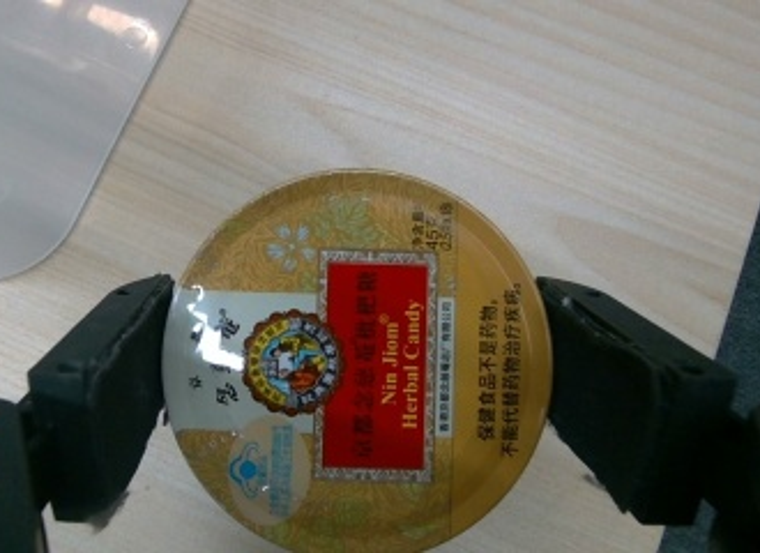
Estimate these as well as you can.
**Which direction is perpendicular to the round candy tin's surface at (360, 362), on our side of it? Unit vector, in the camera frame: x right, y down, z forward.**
x=0.16, y=-0.08, z=-0.98

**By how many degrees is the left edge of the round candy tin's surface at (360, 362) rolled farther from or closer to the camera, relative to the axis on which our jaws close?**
0°

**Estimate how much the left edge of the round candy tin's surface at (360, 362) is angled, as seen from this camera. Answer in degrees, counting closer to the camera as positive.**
7

